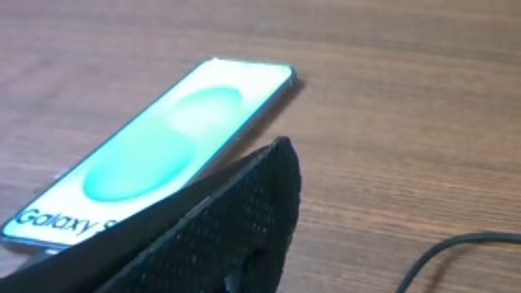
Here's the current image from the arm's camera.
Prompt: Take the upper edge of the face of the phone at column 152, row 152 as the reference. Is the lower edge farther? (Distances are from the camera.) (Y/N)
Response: N

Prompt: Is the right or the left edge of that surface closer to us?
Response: Right

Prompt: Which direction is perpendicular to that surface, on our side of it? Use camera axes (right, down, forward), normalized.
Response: (-0.23, -0.76, -0.61)

